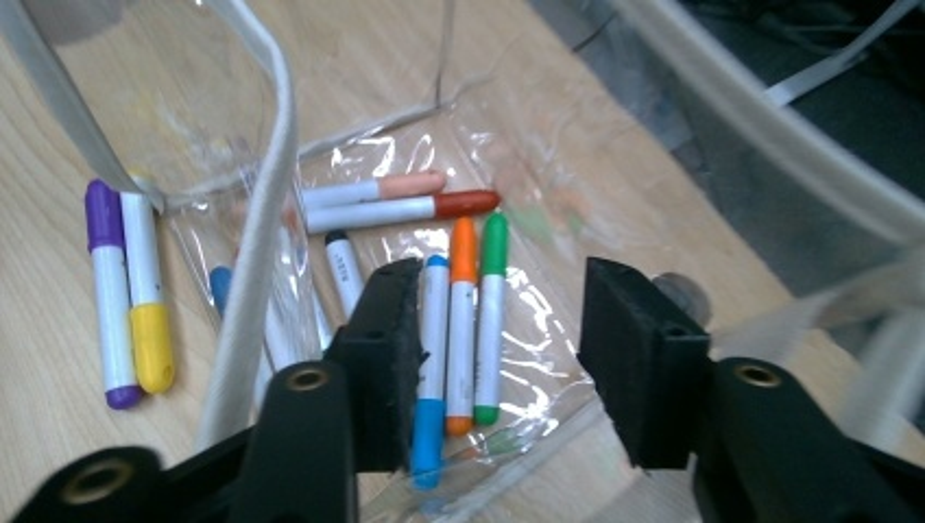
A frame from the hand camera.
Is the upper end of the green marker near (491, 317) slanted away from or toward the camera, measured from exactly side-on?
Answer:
away
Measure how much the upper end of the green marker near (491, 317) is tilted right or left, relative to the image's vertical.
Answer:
right by 3 deg
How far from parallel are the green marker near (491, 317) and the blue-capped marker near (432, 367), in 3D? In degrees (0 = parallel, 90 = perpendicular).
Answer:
3 deg
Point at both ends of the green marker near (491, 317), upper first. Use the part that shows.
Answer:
(496, 214) and (485, 424)
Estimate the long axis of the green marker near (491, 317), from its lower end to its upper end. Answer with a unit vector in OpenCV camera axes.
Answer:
[0.07, -0.91, 0.40]
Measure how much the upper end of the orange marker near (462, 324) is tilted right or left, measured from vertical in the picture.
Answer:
right by 1 deg
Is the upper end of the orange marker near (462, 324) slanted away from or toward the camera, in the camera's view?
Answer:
away
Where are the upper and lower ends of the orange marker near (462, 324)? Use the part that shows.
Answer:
(464, 218) and (459, 435)
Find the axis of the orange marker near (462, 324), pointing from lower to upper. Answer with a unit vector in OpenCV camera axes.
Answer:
[0.02, -0.92, 0.38]
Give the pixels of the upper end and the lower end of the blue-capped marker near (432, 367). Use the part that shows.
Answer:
(438, 255) and (426, 489)
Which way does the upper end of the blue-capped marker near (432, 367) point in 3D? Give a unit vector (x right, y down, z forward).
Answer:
[0.03, -0.91, 0.42]
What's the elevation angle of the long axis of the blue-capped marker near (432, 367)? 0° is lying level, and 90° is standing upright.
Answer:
1 deg
